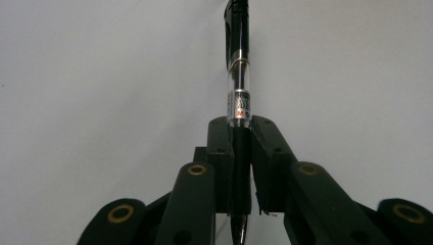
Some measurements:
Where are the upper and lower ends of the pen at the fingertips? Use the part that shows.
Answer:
(237, 0) and (241, 244)
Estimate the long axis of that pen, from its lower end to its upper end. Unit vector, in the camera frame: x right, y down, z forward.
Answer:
[0.01, -0.97, 0.23]
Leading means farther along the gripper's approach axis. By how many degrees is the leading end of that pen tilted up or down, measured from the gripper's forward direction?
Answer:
59° up
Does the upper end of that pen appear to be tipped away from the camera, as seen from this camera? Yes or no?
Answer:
yes
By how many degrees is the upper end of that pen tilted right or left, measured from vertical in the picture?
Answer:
1° left
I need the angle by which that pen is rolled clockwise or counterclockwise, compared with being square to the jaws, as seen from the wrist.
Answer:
0°
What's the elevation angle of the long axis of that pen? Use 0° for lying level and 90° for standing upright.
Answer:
10°
